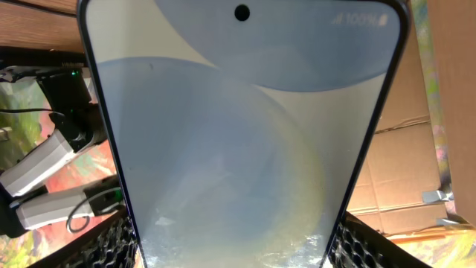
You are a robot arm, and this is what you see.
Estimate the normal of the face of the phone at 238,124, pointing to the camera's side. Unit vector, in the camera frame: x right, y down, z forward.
[-0.01, 0.45, -0.89]
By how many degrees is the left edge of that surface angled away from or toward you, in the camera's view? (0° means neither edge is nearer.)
0°.
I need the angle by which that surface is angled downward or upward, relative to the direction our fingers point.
1° downward.
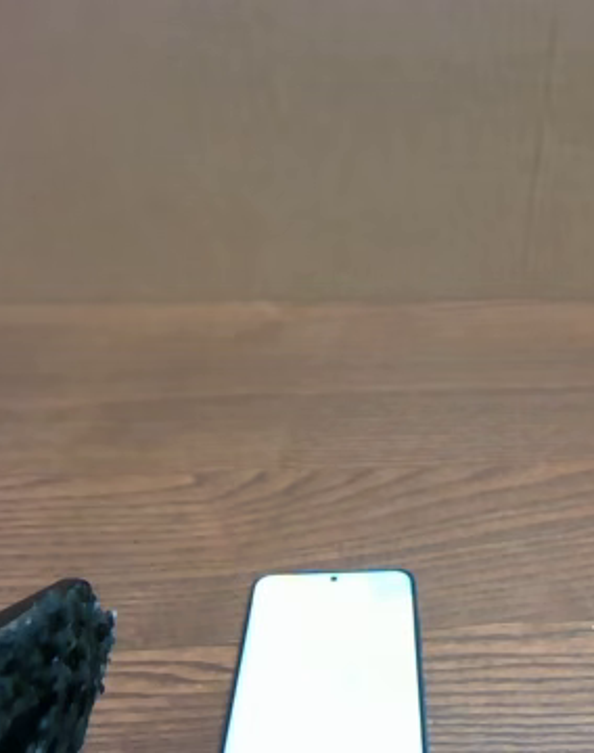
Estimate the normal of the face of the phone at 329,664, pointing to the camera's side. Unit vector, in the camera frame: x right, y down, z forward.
[-0.09, -0.86, -0.50]
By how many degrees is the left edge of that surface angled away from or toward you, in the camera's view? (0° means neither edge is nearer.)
6° away from me.
